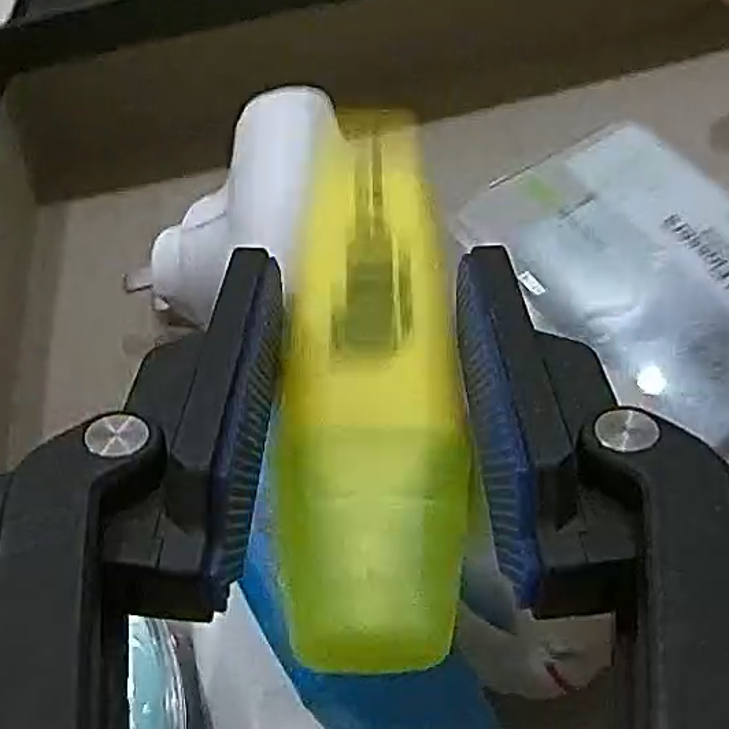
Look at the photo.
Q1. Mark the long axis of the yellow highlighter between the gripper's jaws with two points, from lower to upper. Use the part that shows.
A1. (370, 673) and (373, 116)

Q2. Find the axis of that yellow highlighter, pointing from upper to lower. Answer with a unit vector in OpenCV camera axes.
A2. (-0.01, 0.89, -0.46)

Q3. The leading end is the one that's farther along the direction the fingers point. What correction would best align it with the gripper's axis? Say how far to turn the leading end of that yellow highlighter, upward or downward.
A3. Turn it downward by 26 degrees.

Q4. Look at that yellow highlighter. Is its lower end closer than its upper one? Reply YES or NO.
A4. YES

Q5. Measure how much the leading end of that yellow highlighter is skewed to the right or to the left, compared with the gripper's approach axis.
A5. To the right by 1 degree.

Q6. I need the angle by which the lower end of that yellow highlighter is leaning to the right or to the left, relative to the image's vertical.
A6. 0 degrees.

